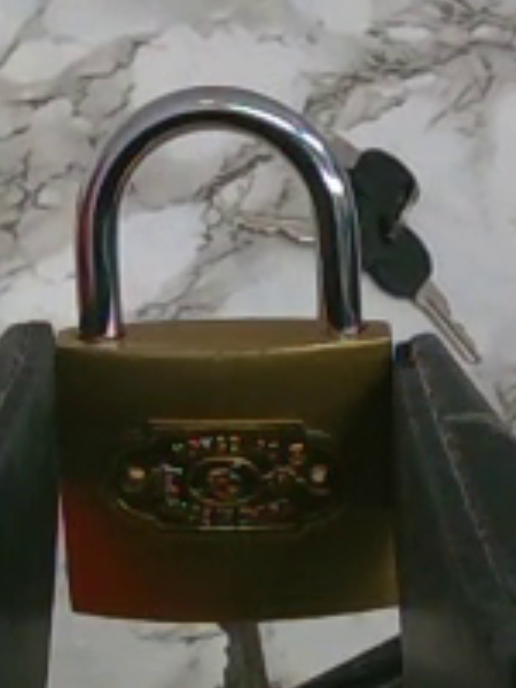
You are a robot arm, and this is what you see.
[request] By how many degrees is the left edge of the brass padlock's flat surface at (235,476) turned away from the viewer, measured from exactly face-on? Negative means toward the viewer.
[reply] 3
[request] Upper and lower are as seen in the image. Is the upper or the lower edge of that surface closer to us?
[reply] the upper edge
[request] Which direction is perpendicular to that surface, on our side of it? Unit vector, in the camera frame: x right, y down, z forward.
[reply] [-0.03, 0.36, -0.93]
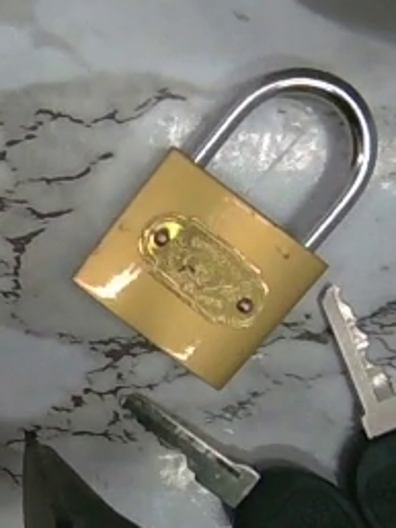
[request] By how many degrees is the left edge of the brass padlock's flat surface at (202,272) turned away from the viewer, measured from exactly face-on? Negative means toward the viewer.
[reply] -6
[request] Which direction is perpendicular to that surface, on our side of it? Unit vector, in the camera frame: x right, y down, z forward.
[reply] [0.11, 0.09, -0.99]
